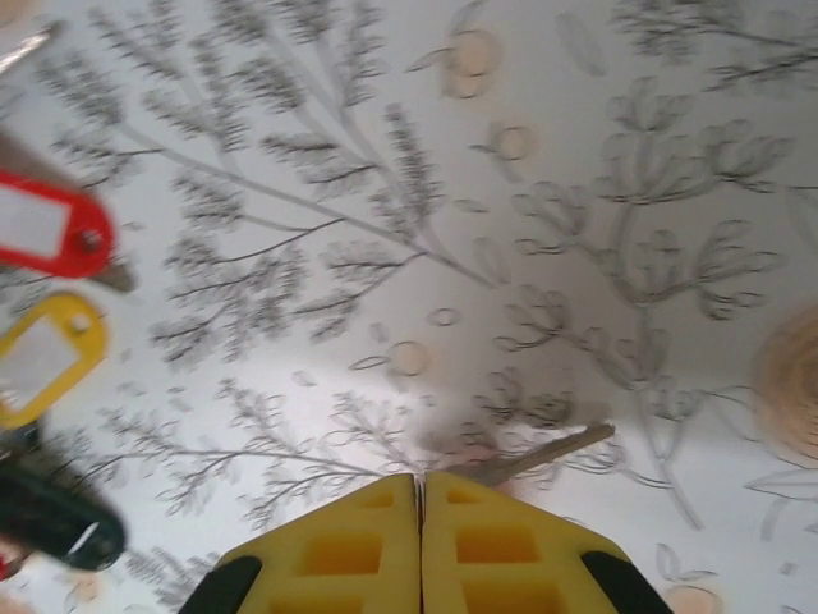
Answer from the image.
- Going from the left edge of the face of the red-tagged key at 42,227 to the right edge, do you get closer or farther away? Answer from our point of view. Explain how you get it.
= Normal (right, down, forward): (-0.12, 0.16, -0.98)
Result: closer
